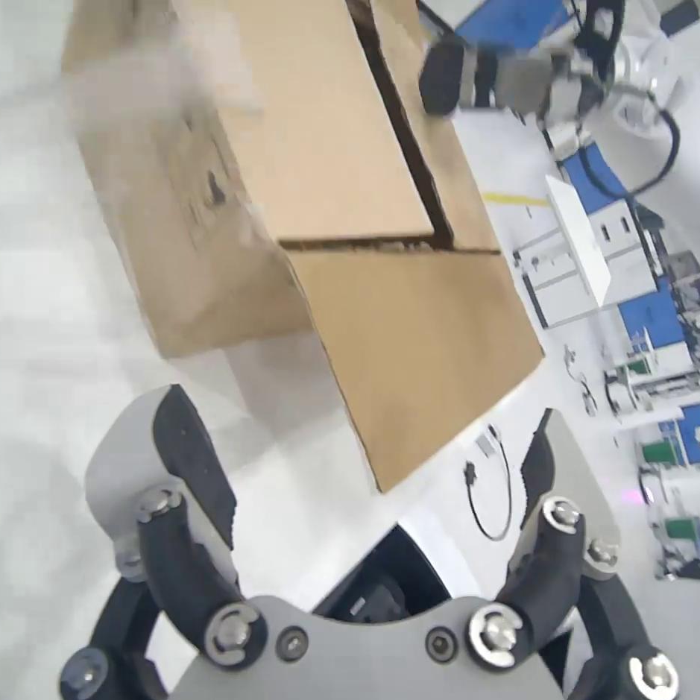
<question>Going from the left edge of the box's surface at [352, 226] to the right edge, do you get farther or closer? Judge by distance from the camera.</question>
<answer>Farther</answer>
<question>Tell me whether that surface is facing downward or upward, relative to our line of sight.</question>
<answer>Upward</answer>
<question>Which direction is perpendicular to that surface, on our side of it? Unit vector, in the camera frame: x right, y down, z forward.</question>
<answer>(0.66, -0.28, -0.70)</answer>
